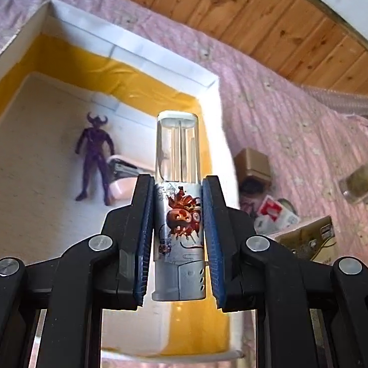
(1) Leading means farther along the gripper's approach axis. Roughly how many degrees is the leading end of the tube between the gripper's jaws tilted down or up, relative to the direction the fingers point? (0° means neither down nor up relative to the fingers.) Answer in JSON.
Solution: {"direction": "up", "degrees": 39}
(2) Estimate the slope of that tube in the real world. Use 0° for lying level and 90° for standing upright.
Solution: 9 degrees
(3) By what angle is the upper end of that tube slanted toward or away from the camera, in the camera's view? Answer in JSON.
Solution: {"direction": "away", "degrees": 19}
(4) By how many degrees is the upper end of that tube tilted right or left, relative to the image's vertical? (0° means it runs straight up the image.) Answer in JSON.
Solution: {"direction": "none", "degrees": 0}
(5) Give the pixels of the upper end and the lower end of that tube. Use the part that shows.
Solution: (178, 111) and (178, 300)
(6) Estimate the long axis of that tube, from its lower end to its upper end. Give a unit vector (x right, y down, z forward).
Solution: x=-0.01, y=-0.93, z=0.36
